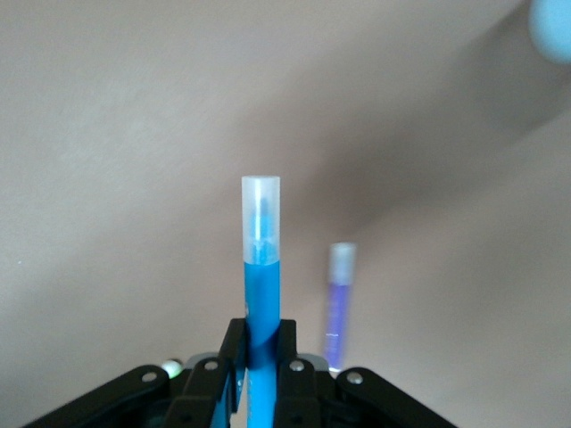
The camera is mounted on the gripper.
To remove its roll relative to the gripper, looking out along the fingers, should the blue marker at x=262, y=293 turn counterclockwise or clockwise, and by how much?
turn it 1 degree counterclockwise

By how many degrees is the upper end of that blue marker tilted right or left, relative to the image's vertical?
0 degrees

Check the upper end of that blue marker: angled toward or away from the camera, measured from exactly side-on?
toward

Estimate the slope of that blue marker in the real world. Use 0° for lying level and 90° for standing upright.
12 degrees

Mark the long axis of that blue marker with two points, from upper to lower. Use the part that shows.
x=261, y=176 and x=263, y=427

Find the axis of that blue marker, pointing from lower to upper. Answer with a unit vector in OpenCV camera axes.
x=0.00, y=-1.00, z=-0.10

